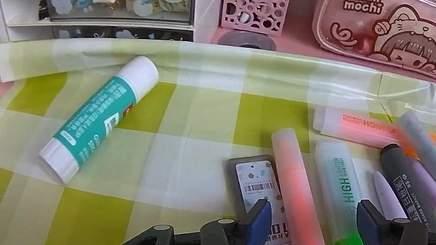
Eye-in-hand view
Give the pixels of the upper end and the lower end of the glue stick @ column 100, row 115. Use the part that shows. column 152, row 62 and column 54, row 173
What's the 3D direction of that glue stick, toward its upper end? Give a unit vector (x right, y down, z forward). x=0.46, y=-0.66, z=0.59
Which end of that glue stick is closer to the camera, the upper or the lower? lower
